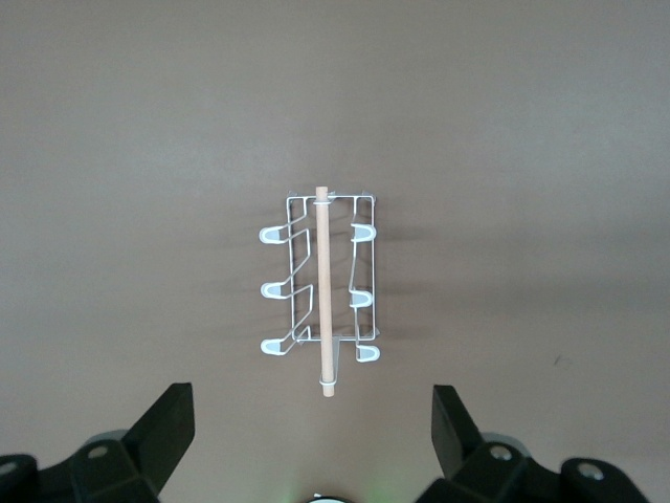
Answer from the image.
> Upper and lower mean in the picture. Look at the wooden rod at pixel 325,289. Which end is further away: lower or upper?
Lower.
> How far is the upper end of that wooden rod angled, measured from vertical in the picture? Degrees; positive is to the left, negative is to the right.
2
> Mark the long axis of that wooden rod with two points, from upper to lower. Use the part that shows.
321,186 and 328,396
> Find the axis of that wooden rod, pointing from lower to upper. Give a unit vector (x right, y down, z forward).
x=-0.03, y=-0.99, z=-0.16
